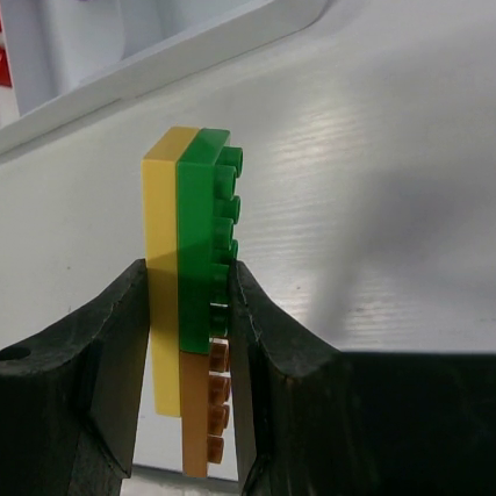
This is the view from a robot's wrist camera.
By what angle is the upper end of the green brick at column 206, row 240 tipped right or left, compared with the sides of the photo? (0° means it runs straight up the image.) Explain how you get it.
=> Ends: upper column 211, row 129; lower column 202, row 353
Result: 2° right
